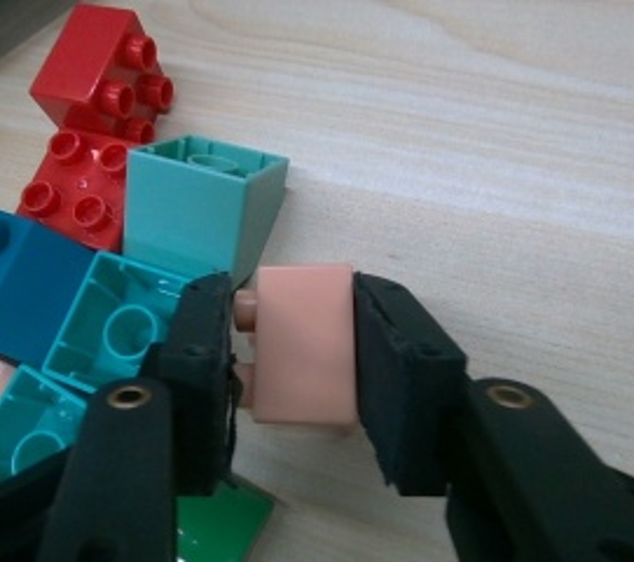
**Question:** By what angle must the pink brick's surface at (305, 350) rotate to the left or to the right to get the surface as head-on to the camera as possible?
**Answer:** turn it left by 1 degree

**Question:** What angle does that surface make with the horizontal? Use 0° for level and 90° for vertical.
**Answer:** 4 degrees

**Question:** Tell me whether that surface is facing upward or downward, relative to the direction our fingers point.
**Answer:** up

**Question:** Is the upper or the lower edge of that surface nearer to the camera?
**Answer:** lower

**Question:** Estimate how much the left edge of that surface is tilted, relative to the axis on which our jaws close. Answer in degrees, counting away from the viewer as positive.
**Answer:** 6

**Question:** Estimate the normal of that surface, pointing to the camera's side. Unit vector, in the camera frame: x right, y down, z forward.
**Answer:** [0.03, -0.31, -0.95]

